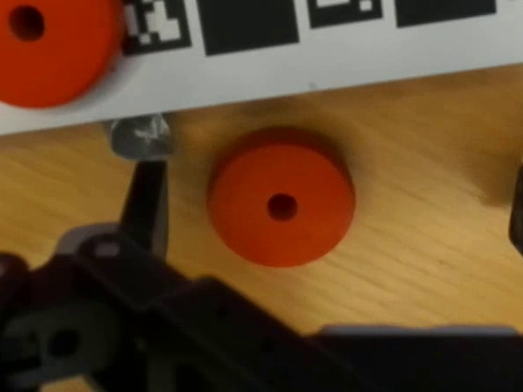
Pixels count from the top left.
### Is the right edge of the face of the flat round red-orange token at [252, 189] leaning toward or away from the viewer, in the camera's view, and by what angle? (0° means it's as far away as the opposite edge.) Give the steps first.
Normal (right, down, forward): (0.00, 0.49, -0.87)
Result: Toward by 1°

